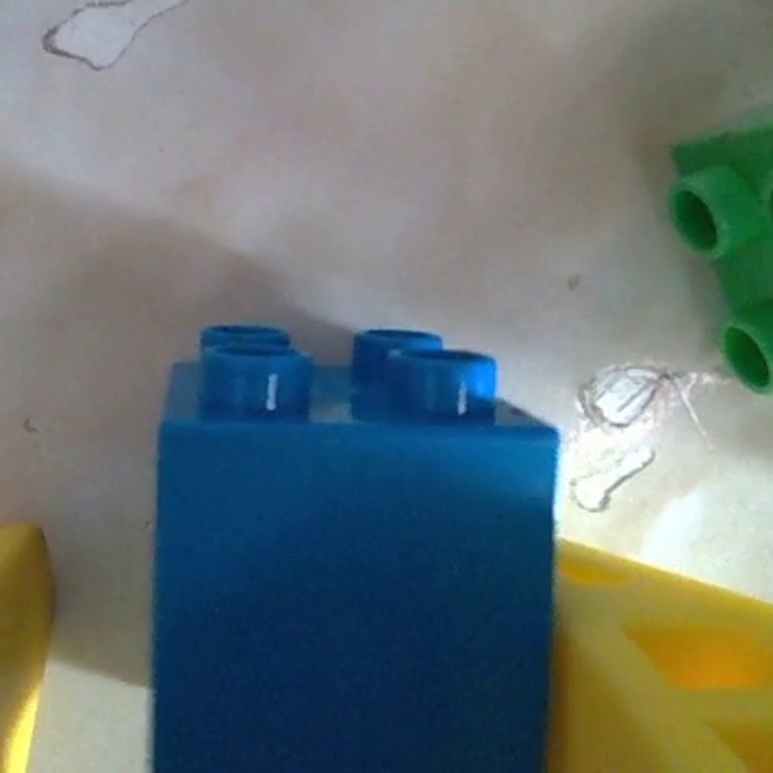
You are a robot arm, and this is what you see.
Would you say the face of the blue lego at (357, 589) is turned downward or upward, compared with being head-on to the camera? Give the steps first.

Normal (right, down, forward): [0.19, 0.20, -0.96]
Result: down

